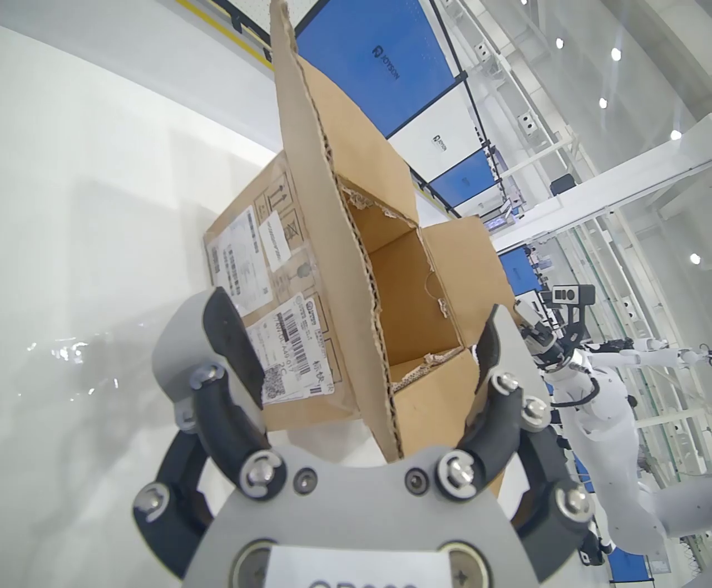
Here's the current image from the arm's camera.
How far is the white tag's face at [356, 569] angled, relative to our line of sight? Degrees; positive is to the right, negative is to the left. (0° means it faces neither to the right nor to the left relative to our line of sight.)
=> 0
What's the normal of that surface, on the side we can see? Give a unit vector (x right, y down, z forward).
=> x=0.00, y=-0.80, z=-0.60
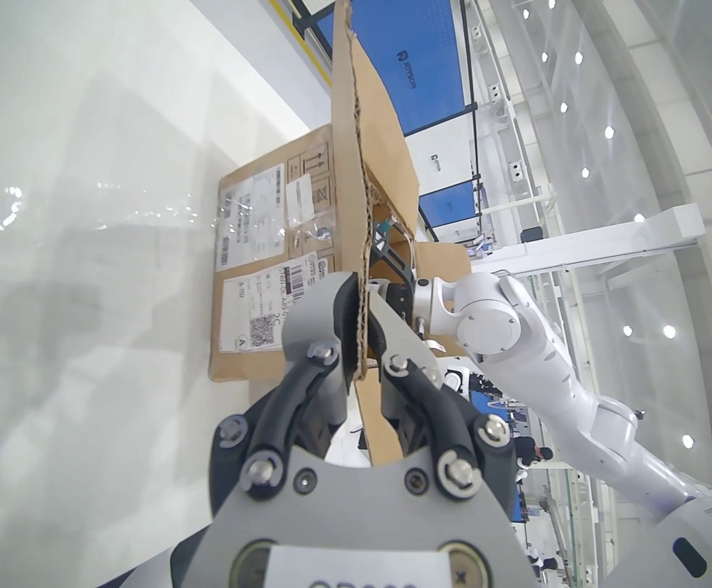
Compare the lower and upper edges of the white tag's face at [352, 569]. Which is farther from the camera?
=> upper
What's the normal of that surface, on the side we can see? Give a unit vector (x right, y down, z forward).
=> x=0.02, y=-0.90, z=-0.44
